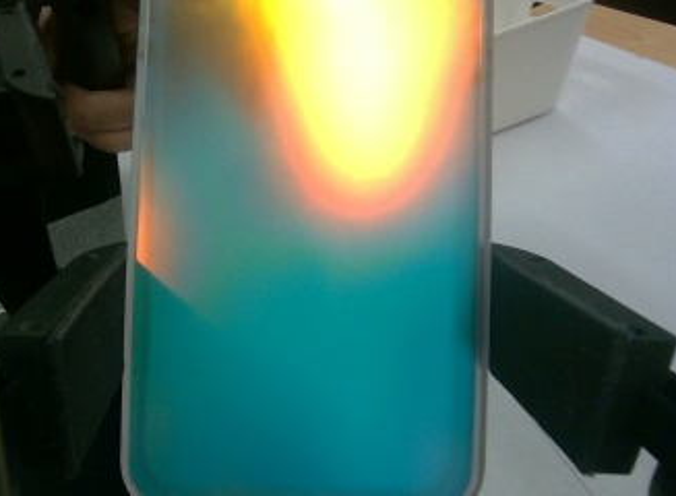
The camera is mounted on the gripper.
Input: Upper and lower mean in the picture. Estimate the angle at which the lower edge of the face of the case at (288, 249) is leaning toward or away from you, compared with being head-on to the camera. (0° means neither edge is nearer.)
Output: 1 degree toward
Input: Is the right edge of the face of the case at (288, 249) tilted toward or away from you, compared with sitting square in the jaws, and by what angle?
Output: 5 degrees toward
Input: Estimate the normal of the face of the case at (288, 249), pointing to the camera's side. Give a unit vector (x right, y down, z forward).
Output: x=0.08, y=-0.02, z=-1.00
